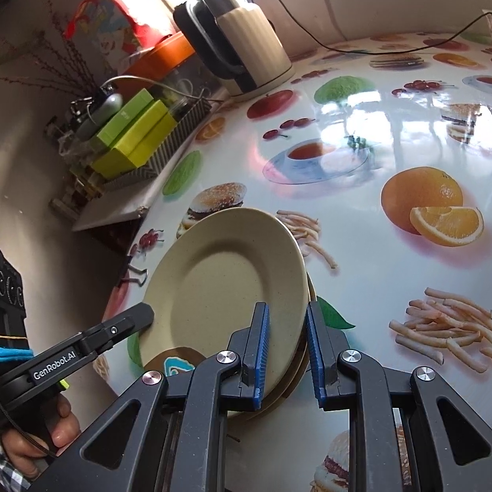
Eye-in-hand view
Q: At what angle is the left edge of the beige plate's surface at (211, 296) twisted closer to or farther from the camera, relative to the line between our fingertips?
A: 28° farther from the camera
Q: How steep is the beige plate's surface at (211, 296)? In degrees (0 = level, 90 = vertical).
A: 7°
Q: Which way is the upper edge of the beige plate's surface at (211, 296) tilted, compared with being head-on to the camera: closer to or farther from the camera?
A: Farther from the camera
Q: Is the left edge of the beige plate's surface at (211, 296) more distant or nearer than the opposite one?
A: More distant
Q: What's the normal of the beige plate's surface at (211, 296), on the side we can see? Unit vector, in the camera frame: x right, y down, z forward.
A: (-0.59, -0.36, -0.72)
